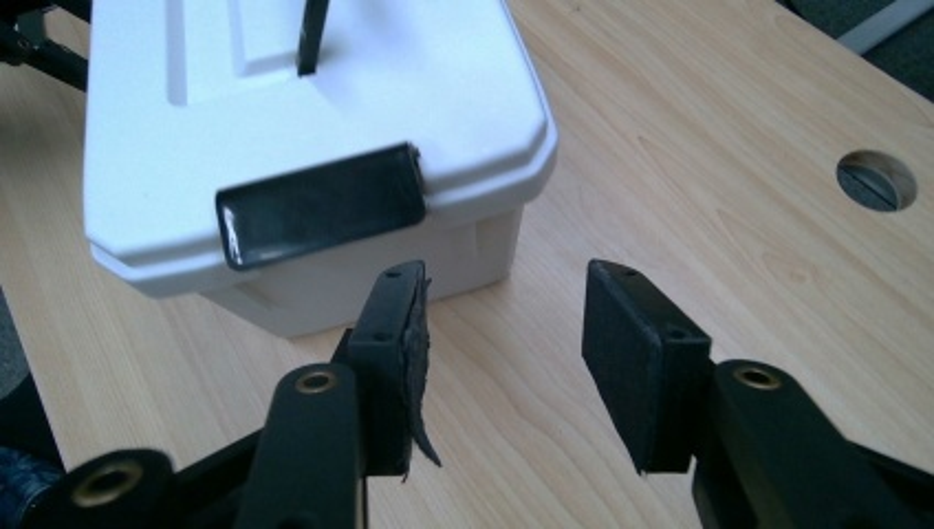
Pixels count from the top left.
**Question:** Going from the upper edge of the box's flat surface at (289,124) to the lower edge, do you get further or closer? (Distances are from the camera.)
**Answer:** closer

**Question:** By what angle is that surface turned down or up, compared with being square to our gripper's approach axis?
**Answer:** 40° up

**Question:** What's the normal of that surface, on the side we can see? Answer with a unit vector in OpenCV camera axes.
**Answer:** (-0.05, -0.40, -0.92)

